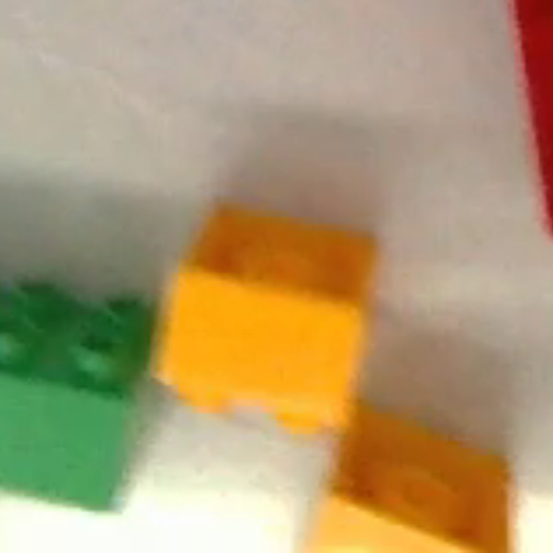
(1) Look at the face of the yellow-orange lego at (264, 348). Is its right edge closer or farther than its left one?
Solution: Closer.
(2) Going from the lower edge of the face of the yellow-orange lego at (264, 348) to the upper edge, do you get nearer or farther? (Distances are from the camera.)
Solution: Nearer.
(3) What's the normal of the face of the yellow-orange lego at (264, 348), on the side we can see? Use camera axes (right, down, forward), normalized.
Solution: [-0.14, 0.20, -0.97]
